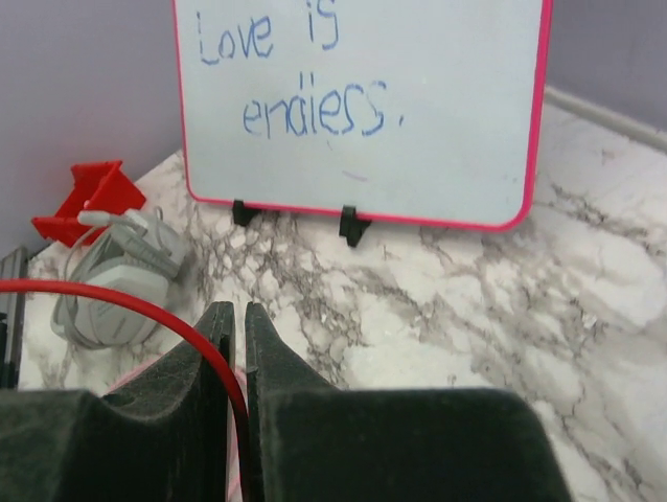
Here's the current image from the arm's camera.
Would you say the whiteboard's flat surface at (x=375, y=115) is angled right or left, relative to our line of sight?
Left
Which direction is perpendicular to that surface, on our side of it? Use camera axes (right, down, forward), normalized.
(-0.56, 0.20, -0.80)
